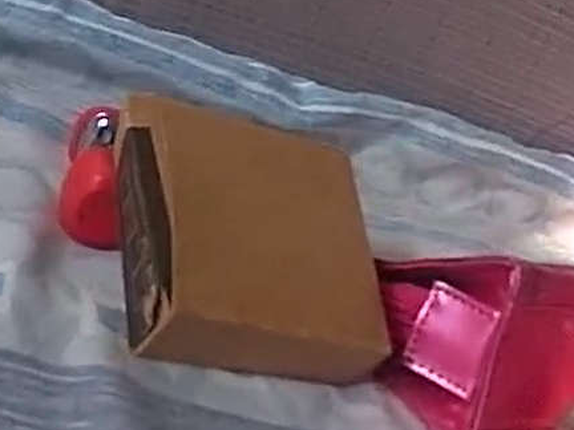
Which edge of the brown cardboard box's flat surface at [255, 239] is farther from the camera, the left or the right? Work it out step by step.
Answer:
Normal (right, down, forward): [0.53, -0.52, -0.67]
Result: Right
